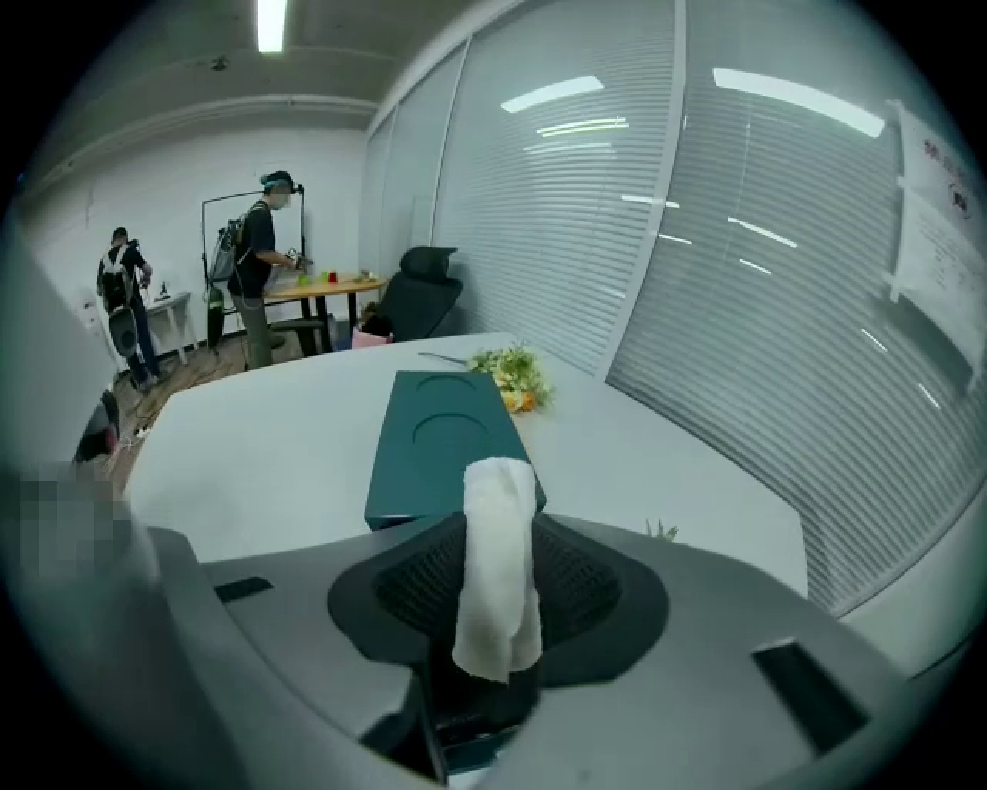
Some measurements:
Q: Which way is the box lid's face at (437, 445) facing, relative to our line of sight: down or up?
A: up
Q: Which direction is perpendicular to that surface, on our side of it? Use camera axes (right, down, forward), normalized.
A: [0.14, -0.84, -0.52]
